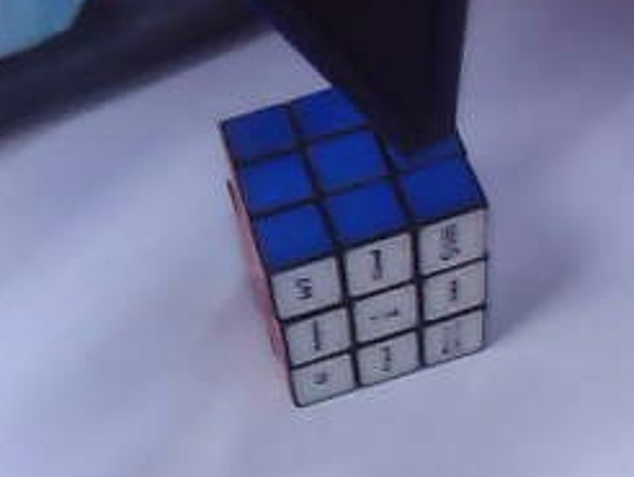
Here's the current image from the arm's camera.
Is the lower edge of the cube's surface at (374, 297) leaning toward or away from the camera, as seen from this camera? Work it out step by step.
Normal (right, down, forward): x=0.27, y=0.63, z=-0.73
Result: Away
